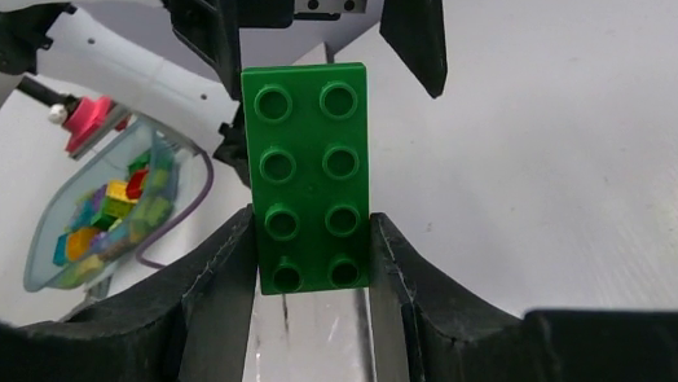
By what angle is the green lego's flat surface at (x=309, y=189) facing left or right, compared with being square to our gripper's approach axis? right by 1 degree
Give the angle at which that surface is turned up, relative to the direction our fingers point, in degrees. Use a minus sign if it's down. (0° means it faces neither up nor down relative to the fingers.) 35
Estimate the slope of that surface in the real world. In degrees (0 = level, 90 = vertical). 66 degrees
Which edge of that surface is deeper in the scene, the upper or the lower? the lower edge
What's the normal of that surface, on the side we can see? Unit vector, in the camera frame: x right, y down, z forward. x=0.02, y=0.33, z=-0.94
